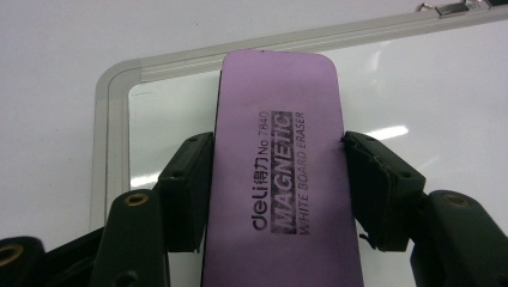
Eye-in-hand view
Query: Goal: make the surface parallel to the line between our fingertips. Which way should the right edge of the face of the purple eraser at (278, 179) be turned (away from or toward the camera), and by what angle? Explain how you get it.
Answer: Normal (right, down, forward): x=0.06, y=-0.40, z=-0.91
Line between the fingertips: x=1.00, y=0.00, z=0.00
Result: Turn it 3° toward the camera
